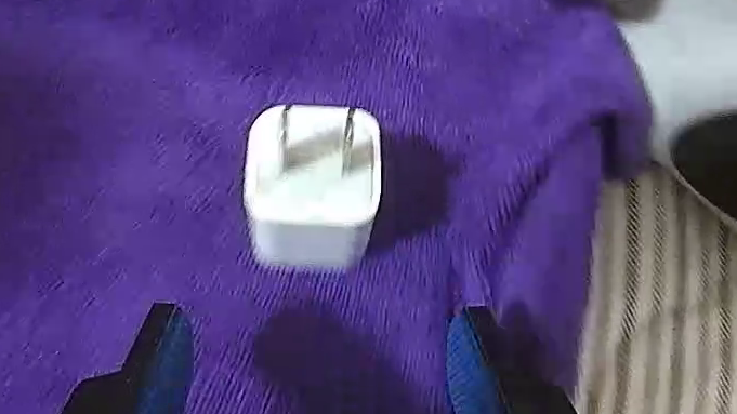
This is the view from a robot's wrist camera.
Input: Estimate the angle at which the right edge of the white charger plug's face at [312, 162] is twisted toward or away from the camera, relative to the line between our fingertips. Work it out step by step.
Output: Normal (right, down, forward): [0.06, -0.35, -0.93]
Line between the fingertips: [1.00, 0.00, 0.08]
Result: 0°
